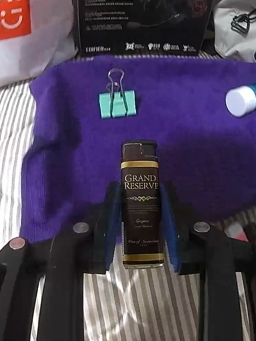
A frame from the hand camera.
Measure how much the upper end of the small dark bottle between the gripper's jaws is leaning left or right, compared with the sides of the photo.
2 deg left
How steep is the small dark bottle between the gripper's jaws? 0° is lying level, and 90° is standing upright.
6 deg
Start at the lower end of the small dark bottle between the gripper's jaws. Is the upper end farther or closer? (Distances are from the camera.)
Farther
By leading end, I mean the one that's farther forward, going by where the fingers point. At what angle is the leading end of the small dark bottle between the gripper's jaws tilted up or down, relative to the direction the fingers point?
45 deg up
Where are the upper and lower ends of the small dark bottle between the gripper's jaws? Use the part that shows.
(139, 140) and (143, 268)
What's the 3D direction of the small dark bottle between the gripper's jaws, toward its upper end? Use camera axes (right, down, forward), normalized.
[-0.01, -0.94, 0.34]
